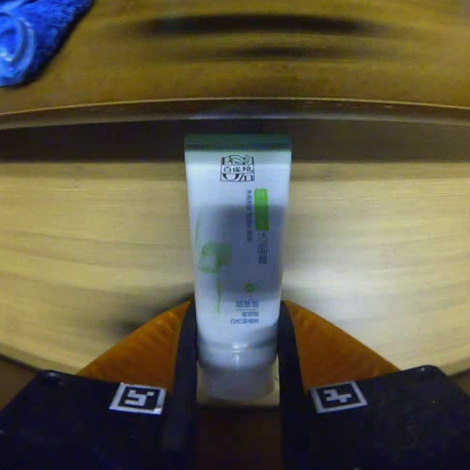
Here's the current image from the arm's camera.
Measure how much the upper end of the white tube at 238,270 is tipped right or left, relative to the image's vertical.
0 degrees
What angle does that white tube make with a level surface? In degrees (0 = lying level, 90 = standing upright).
24 degrees
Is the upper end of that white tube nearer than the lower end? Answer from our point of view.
Yes
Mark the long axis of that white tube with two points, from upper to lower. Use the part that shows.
238,133 and 239,404
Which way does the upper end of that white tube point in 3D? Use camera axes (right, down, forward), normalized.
[-0.01, -0.95, -0.32]
